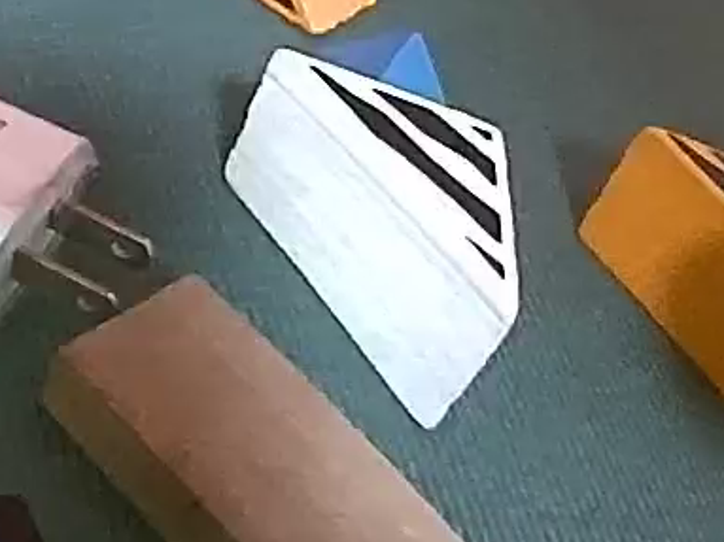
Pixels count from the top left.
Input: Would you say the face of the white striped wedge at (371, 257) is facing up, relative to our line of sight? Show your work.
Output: Normal (right, down, forward): [-0.67, 0.28, -0.68]
Result: no
